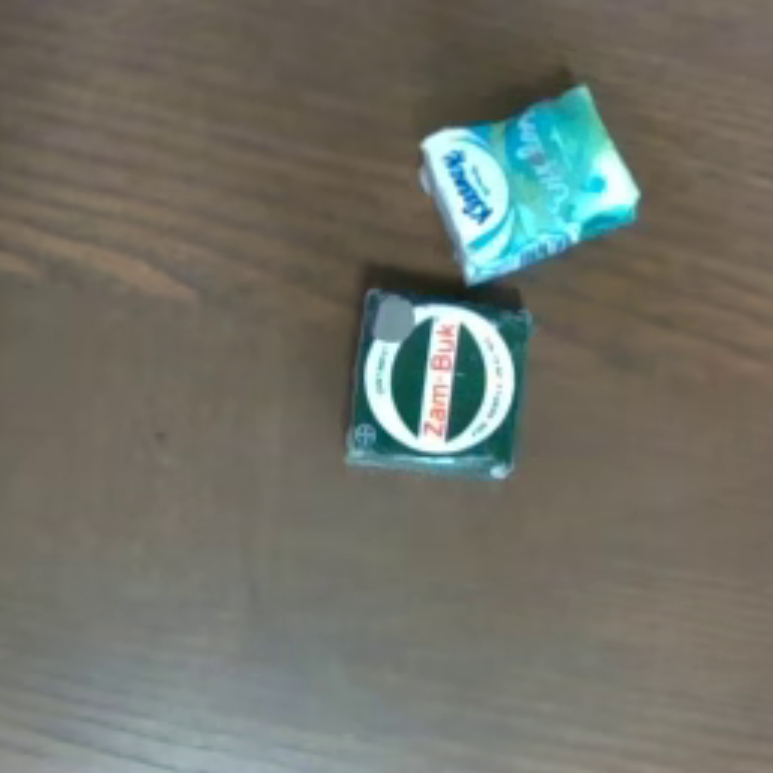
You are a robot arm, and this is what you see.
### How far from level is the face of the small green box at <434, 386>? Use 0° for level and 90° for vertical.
1°

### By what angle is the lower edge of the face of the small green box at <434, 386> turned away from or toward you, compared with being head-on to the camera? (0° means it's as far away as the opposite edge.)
12° toward

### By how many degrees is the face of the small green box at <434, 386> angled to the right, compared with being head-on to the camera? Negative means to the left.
6

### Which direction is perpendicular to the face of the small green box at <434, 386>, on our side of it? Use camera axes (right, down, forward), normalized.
[0.05, -0.20, -0.98]

